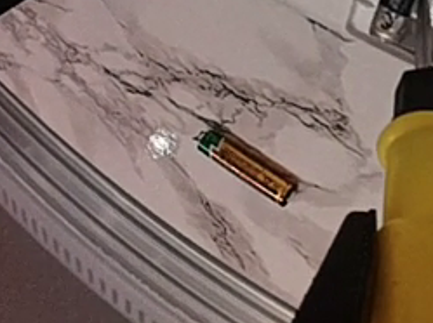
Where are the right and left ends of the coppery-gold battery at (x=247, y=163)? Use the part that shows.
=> (x=293, y=193) and (x=201, y=132)
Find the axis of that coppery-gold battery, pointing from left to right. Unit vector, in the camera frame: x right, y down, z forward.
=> (0.80, 0.54, -0.28)
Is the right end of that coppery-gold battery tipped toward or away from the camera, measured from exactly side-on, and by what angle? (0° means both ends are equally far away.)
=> toward by 14°
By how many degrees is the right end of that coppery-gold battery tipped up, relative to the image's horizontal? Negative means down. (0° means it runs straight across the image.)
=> -33
